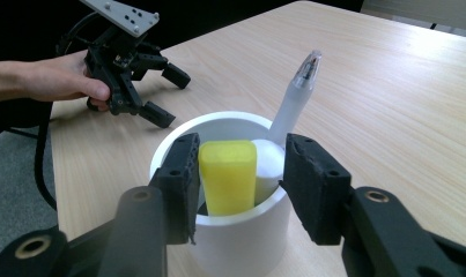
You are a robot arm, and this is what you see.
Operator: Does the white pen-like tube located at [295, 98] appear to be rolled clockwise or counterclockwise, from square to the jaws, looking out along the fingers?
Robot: Clockwise.
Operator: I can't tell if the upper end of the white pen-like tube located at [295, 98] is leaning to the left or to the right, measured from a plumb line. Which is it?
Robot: To the right.
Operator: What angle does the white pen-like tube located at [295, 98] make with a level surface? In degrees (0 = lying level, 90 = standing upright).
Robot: 69°.
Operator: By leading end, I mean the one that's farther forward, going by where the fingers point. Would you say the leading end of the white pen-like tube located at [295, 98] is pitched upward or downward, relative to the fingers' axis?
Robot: Downward.
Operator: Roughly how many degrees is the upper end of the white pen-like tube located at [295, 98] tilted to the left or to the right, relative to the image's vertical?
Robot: 25° to the right.
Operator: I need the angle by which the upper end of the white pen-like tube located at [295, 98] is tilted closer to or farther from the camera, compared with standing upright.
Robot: 8° farther from the camera.
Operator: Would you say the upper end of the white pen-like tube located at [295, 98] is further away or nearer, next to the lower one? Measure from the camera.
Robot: Nearer.
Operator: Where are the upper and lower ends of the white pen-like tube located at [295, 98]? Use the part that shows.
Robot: [318, 50] and [274, 142]
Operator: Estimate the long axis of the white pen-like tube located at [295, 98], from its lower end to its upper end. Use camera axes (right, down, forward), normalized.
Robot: [0.24, -0.74, -0.62]
